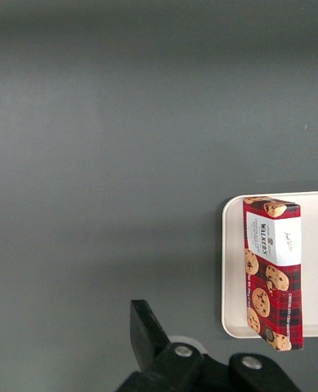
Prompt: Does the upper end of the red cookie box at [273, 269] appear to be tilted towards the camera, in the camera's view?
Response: Yep.

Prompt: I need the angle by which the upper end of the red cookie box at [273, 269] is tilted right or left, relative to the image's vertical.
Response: Left by 2 degrees.

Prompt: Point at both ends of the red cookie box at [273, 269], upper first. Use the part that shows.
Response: [271, 196] and [276, 349]

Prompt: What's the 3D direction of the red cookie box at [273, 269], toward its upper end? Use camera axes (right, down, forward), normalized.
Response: (-0.06, -1.00, -0.08)

